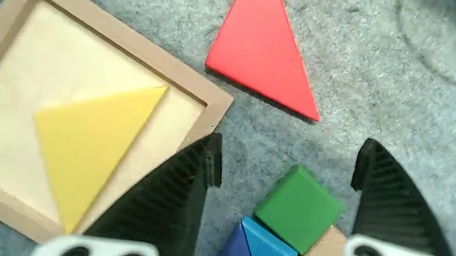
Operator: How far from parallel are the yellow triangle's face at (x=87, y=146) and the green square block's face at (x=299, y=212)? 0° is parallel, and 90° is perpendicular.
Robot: 4°
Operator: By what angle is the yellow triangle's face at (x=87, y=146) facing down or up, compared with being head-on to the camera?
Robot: Down by 15°
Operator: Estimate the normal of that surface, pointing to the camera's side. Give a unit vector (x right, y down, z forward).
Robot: x=0.03, y=0.21, z=-0.98
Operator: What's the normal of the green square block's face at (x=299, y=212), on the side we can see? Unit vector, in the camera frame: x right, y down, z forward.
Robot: x=-0.03, y=0.17, z=-0.98
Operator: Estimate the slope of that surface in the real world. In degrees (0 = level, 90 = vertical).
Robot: 3°
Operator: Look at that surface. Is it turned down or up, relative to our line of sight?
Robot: Down
